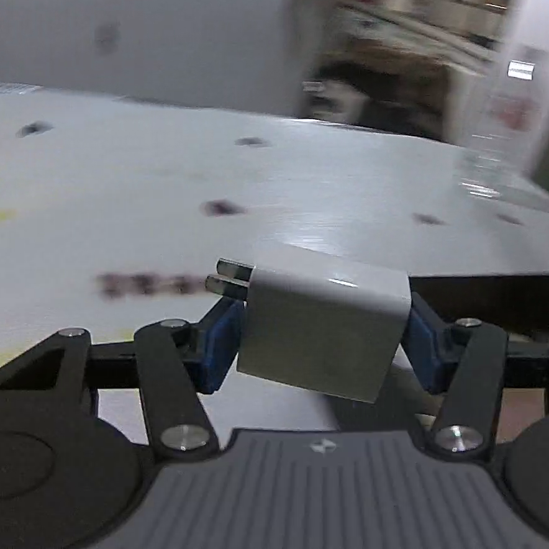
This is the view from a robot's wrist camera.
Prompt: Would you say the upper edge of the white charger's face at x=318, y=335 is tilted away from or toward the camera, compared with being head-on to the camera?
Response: Toward.

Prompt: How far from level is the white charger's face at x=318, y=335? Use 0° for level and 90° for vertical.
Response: 81 degrees.

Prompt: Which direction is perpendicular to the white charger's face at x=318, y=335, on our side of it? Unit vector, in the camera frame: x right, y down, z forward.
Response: (-0.19, 0.42, -0.89)

